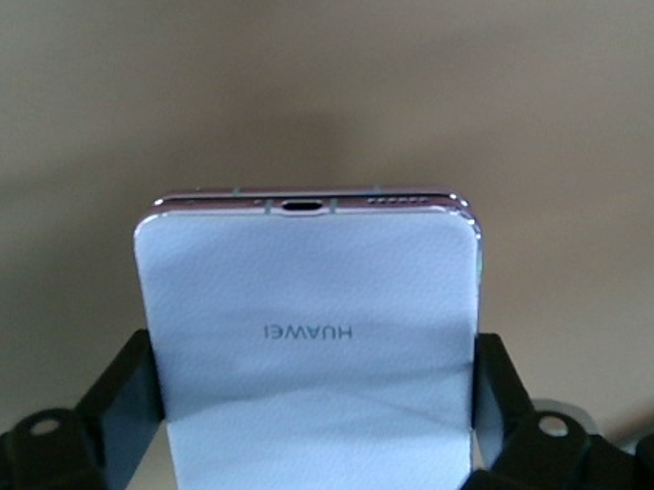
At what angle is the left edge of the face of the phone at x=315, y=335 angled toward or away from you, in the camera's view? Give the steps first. Normal (right, down, forward): (-0.09, 0.45, -0.89)
Result: 7° away
